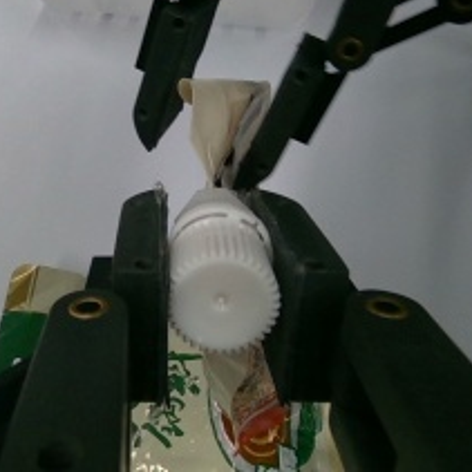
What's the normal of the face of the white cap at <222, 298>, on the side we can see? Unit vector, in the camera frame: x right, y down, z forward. [0.10, 0.29, -0.95]
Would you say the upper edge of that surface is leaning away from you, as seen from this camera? No.
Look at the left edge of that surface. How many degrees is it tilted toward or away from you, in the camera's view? 5 degrees toward me.
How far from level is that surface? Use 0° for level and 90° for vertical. 39 degrees.
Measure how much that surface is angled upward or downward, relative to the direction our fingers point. 6 degrees upward.
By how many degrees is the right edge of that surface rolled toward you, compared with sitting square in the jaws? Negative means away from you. 3
